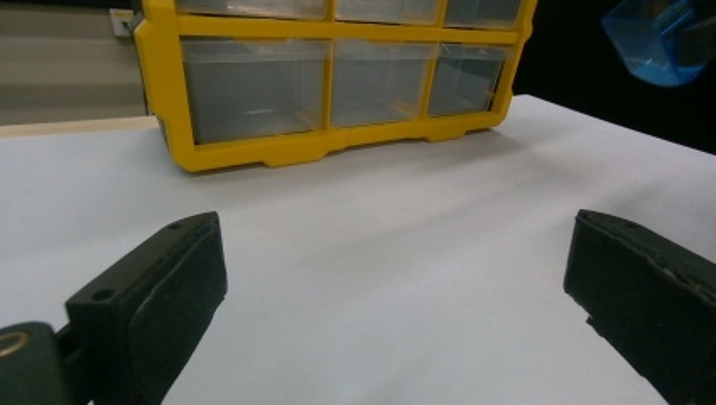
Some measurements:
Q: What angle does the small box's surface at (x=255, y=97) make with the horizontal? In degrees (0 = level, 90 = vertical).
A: 88°
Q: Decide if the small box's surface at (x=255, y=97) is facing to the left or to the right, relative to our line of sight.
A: right
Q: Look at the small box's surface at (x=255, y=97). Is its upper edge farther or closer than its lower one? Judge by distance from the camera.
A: closer
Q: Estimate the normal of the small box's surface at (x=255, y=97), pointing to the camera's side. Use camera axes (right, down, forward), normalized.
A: x=0.52, y=0.52, z=-0.68
